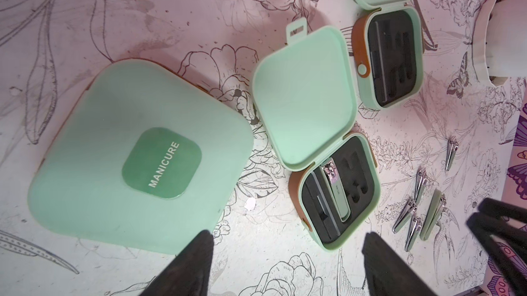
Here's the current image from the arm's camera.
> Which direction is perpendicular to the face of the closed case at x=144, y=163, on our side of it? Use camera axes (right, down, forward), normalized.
x=0.38, y=0.20, z=-0.90
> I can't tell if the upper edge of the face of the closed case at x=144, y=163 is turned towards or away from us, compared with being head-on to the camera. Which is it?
Towards.
